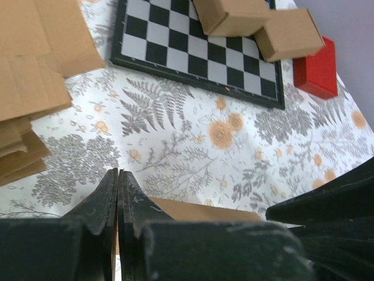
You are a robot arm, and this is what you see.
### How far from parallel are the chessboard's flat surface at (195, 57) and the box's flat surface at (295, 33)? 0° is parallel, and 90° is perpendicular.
1 deg

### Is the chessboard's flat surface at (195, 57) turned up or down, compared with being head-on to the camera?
up

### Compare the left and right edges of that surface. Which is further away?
the right edge

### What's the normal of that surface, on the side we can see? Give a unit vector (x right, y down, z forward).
x=0.52, y=-0.25, z=-0.82

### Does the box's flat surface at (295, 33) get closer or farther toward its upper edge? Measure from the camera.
farther

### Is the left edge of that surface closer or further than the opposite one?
closer

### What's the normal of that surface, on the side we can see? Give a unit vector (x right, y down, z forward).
x=0.51, y=-0.24, z=-0.83

